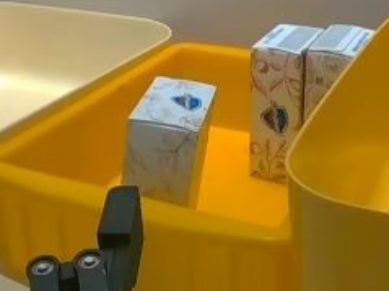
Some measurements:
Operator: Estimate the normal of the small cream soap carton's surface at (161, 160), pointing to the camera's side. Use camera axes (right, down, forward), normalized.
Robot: (-0.15, 0.44, -0.89)
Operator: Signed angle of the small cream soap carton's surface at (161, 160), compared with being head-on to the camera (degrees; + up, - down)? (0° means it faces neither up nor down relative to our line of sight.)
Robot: -28
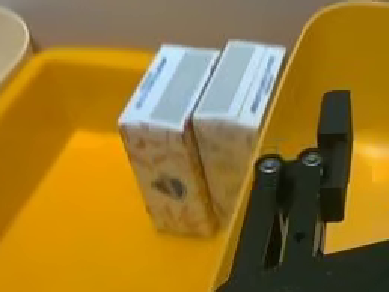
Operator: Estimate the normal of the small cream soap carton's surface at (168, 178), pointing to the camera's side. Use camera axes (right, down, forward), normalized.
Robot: (-0.30, 0.76, -0.58)
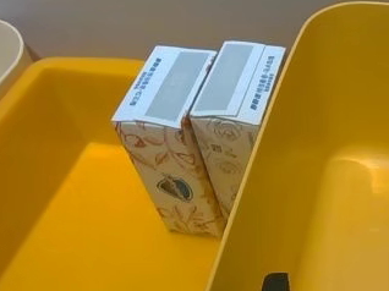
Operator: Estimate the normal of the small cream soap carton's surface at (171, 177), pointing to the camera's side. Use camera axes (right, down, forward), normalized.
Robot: (-0.30, 0.73, -0.62)
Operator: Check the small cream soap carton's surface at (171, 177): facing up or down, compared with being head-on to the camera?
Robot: down
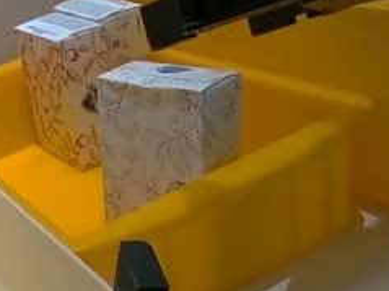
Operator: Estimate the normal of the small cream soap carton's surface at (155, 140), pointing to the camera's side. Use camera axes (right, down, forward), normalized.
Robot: (-0.53, 0.41, -0.74)
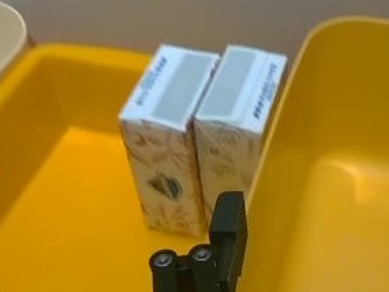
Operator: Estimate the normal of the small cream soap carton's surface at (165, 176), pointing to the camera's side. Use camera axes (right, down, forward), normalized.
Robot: (-0.31, 0.73, -0.61)
